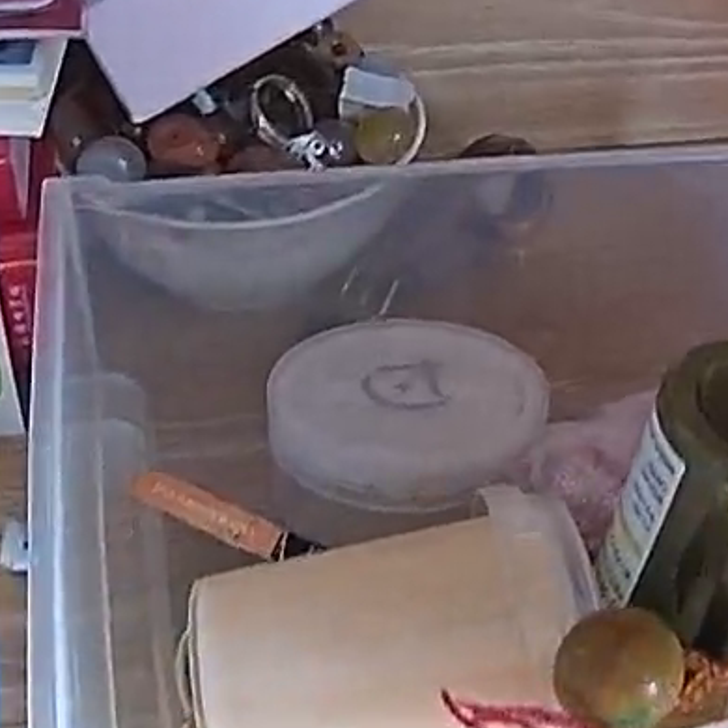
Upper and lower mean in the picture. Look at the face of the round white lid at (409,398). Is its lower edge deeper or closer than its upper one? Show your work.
Normal (right, down, forward): x=0.02, y=-0.83, z=-0.55
Result: closer
